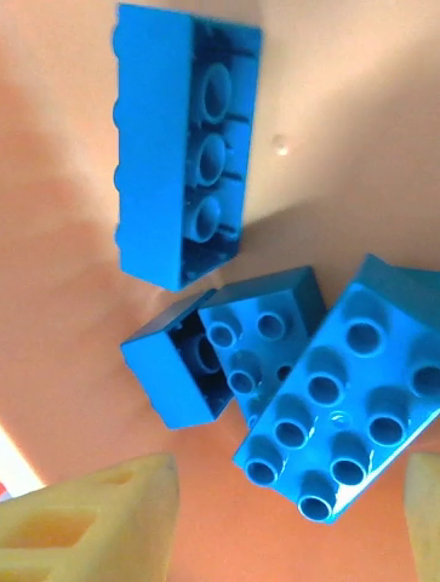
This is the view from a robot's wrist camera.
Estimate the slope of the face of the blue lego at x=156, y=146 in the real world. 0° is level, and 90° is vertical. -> 1 degree.
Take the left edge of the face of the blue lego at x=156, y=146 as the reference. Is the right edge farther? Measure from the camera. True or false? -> False.
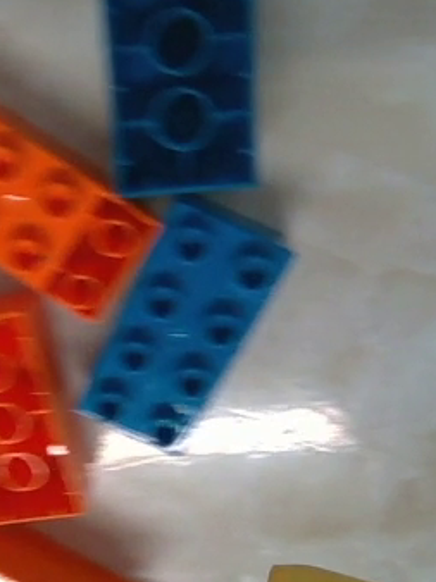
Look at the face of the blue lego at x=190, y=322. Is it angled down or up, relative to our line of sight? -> Down.
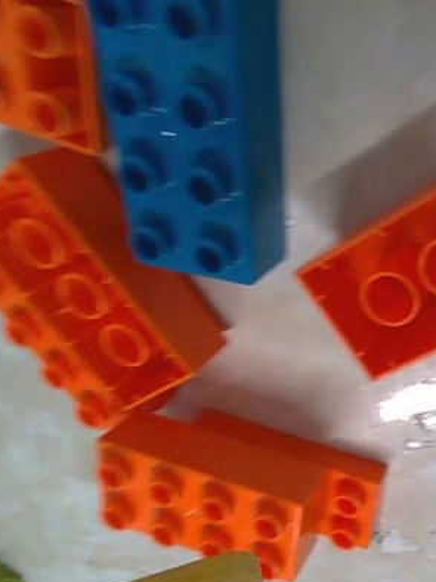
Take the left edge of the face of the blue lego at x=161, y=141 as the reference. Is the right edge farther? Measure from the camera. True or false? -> False.
